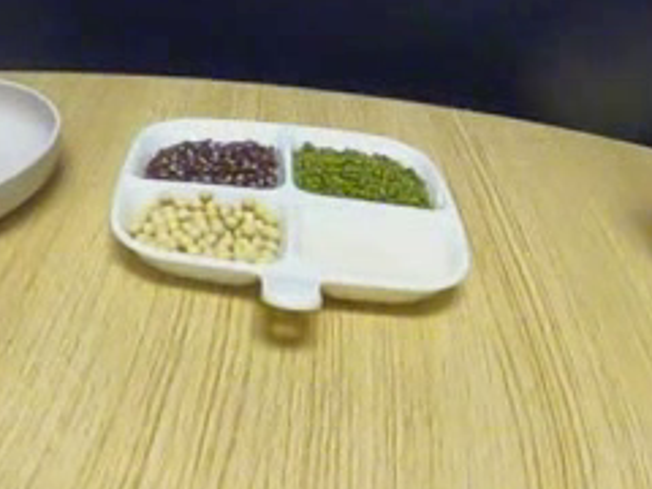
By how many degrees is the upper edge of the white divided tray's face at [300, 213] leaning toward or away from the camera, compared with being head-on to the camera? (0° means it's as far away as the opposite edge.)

60° away

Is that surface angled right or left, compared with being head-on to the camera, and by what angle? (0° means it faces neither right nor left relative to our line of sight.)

8° right

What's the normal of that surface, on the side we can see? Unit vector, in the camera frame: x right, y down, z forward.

[0.09, -0.84, -0.53]

